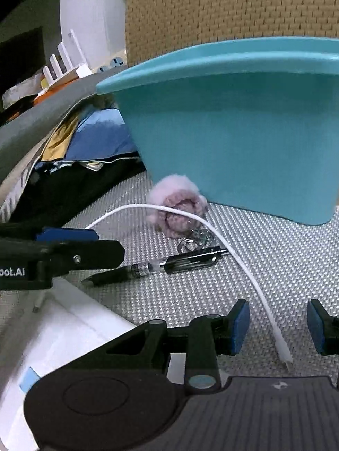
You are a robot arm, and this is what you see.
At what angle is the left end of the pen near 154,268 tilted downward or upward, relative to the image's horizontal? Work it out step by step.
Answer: Ends: left 81,283; right 228,253
Result: 11 degrees down
